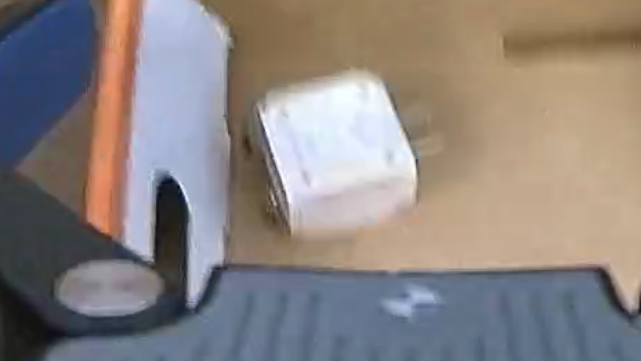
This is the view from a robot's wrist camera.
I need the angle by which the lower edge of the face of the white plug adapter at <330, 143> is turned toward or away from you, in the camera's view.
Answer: 28° toward me
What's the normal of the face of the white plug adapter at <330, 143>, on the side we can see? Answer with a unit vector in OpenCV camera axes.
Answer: x=0.01, y=-0.43, z=-0.90
